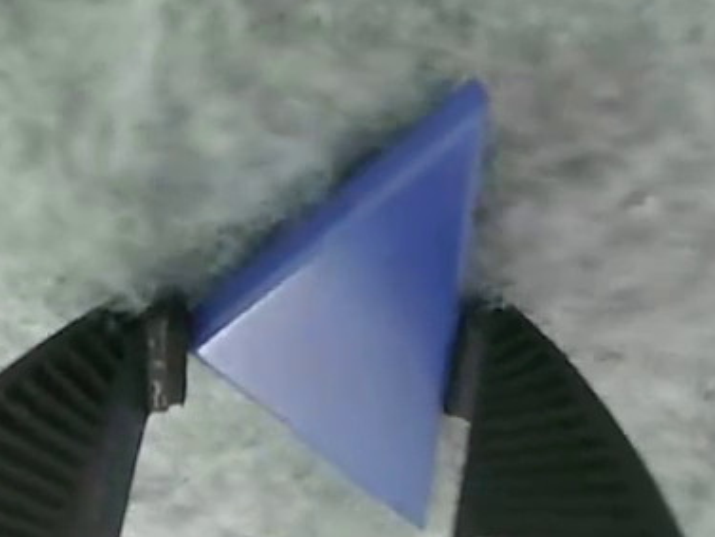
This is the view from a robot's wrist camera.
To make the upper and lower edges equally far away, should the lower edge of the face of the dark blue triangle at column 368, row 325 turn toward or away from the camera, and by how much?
turn it 40° toward the camera
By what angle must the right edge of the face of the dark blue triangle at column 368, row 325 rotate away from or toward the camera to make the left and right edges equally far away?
turn it 8° toward the camera
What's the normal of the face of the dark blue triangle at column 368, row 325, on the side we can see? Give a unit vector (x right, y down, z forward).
(0.10, 0.59, -0.80)
